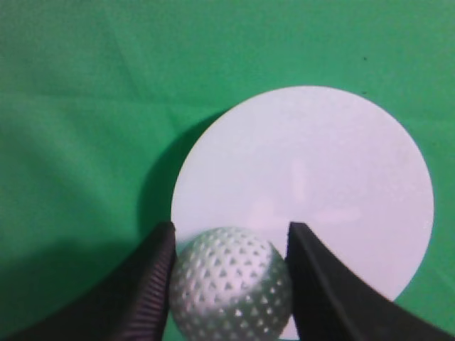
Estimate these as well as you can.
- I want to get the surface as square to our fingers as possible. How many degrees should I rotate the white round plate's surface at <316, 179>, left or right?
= turn it 2° right
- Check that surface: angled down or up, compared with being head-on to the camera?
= down
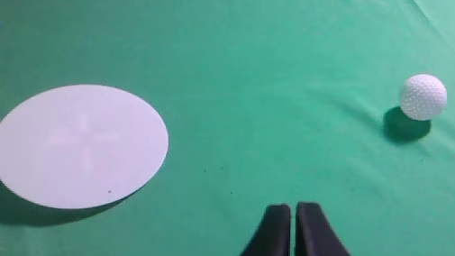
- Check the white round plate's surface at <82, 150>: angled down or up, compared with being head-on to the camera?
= up
